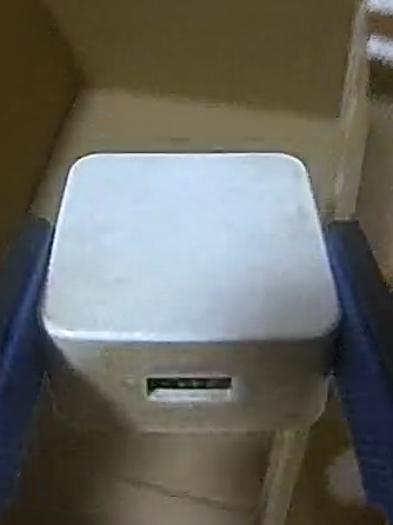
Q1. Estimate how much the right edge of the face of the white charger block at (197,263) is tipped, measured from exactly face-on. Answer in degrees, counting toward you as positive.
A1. 0

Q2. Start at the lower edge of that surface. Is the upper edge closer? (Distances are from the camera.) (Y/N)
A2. N

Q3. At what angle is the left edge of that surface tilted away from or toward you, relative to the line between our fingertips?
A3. 1 degree away

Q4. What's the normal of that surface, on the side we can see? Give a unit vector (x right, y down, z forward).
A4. x=-0.01, y=-0.59, z=-0.81

